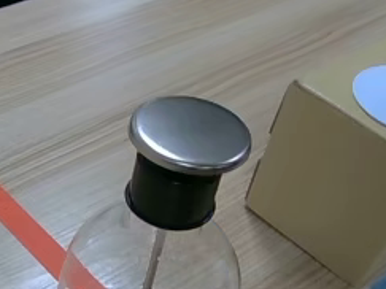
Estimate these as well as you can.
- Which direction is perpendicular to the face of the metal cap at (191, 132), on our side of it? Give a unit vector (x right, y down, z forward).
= [0.20, -0.77, -0.60]
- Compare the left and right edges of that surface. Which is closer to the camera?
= the left edge
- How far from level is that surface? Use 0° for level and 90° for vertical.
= 2 degrees
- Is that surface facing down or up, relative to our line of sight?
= up
